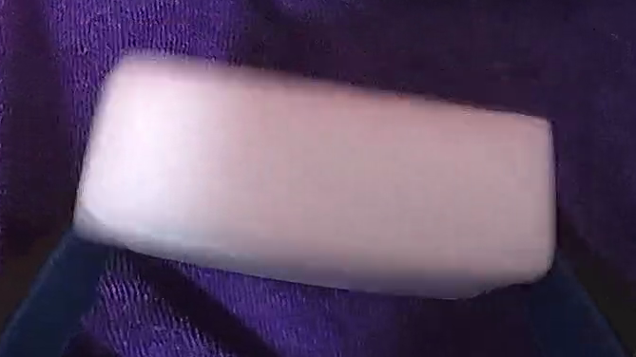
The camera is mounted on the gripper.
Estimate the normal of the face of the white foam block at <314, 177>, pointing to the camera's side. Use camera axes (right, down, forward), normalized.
x=0.13, y=-0.15, z=-0.98
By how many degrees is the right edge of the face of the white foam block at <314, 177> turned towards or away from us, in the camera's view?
away by 7°
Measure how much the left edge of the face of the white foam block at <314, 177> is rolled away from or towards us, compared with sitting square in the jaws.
towards by 6°
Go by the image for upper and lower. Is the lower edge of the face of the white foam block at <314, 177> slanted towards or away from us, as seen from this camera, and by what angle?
towards by 9°
